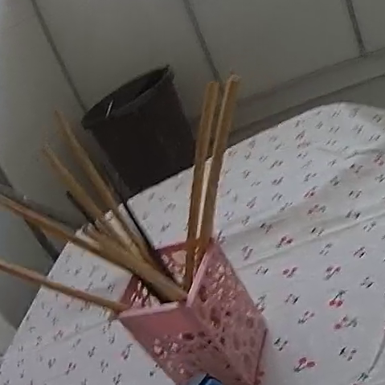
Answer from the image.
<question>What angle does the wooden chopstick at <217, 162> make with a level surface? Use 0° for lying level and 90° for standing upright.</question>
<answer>53 degrees</answer>
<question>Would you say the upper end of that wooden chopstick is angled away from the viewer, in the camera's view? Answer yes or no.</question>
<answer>no</answer>
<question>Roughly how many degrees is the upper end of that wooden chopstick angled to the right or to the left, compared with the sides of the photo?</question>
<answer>to the right by 10 degrees</answer>
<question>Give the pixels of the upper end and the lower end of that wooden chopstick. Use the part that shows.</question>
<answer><234, 75> and <203, 251></answer>
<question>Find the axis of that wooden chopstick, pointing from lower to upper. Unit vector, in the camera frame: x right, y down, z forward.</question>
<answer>(0.13, -0.94, -0.31)</answer>
